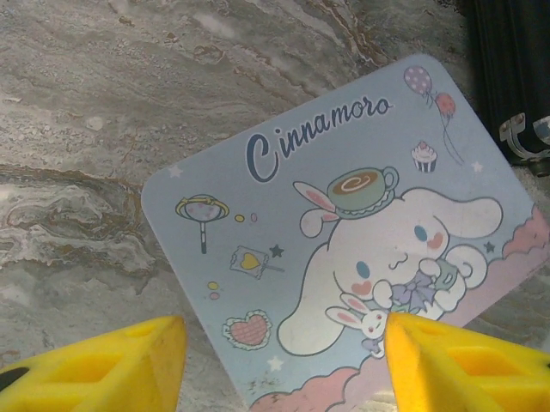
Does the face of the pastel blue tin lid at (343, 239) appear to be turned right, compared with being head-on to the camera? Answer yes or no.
yes

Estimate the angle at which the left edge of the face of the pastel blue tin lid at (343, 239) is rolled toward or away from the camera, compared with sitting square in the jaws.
8 degrees toward

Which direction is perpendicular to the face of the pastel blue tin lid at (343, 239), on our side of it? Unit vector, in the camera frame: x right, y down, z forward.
(0.12, -0.22, -0.97)

